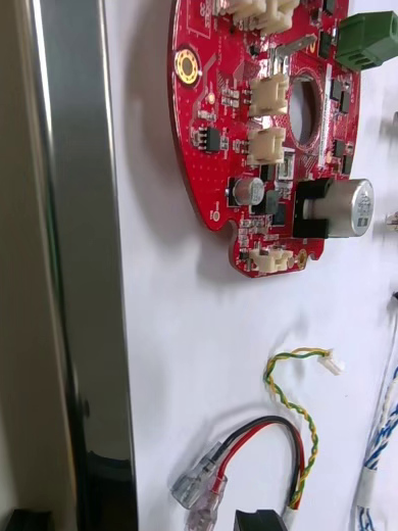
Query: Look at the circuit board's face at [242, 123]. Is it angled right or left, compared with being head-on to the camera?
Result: Right
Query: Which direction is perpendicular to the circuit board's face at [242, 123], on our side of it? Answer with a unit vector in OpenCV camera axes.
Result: (0.73, 0.09, -0.68)
